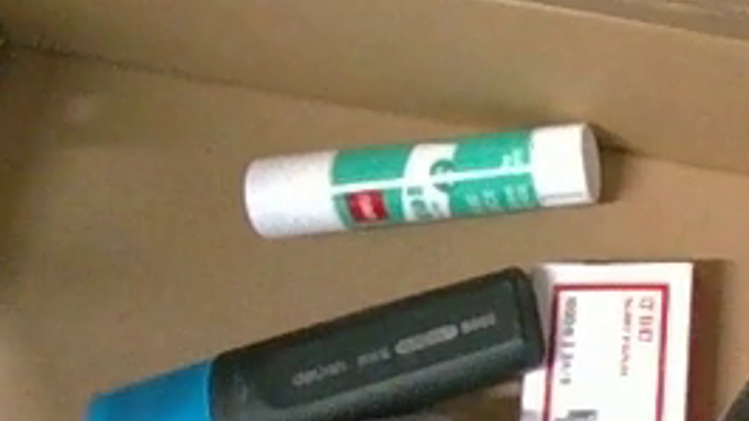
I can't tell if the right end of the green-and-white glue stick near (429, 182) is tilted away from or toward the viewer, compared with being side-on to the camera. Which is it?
toward the viewer
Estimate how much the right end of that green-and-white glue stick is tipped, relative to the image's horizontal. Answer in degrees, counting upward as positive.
7
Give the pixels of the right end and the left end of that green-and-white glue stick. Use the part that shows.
(599, 162) and (245, 204)
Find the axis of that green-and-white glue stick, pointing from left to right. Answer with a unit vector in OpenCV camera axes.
x=0.92, y=-0.12, z=-0.38
